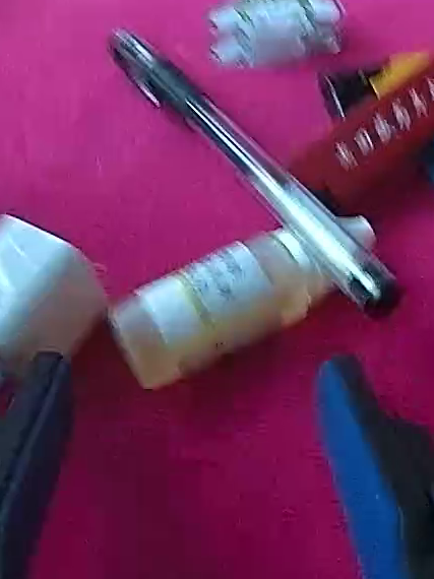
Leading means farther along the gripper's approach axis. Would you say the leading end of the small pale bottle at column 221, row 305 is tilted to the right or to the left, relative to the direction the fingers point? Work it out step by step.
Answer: Ends: right column 319, row 255; left column 123, row 354
Axis, left to right (right, down, forward): x=0.88, y=-0.44, z=0.16
Fingers: x=-0.04, y=-0.39, z=0.92
Result: to the right
